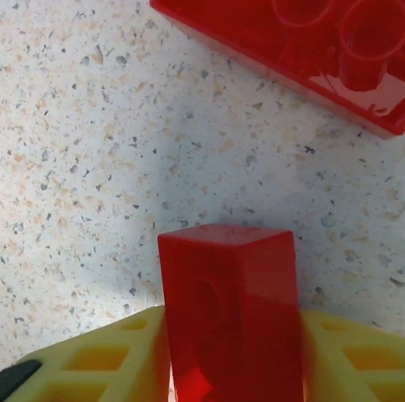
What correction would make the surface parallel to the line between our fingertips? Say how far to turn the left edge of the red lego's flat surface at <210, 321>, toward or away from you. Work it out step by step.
Normal (right, down, forward): [-0.61, 0.13, -0.78]
Line between the fingertips: [1.00, -0.01, -0.09]
Result: Turn it toward me by 32°
